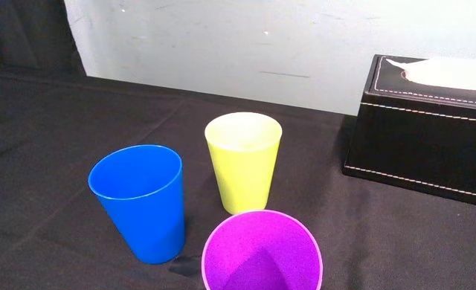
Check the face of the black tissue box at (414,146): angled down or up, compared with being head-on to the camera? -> Down.
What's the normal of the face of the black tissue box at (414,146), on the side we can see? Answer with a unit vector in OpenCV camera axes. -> x=-0.41, y=0.51, z=-0.75
